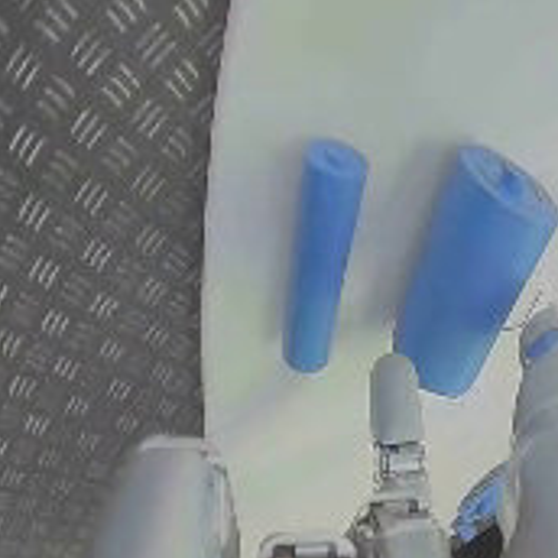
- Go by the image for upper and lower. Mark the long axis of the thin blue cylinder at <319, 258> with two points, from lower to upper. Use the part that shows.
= <306, 372> and <338, 142>
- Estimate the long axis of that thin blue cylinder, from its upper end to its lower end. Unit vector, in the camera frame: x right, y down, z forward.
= (-0.06, 0.81, 0.59)
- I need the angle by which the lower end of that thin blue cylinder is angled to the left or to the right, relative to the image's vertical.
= 8° left
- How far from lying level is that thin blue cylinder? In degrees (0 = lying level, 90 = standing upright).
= 1°
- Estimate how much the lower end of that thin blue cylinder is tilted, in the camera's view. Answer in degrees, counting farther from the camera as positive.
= 35
